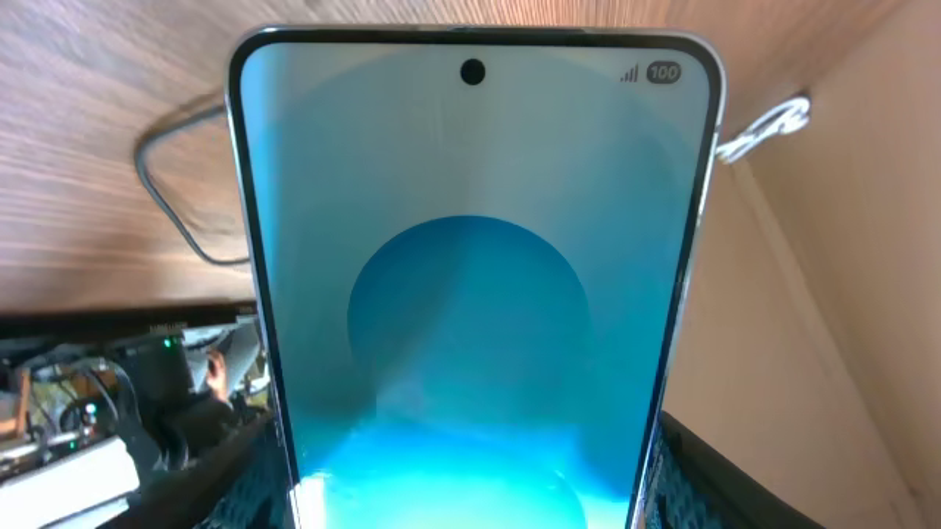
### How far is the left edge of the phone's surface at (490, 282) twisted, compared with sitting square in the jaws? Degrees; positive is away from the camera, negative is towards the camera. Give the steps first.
Normal (right, down, forward): [-0.02, 0.34, -0.94]
Line between the fingertips: [1.00, 0.01, 0.00]
Result: 1

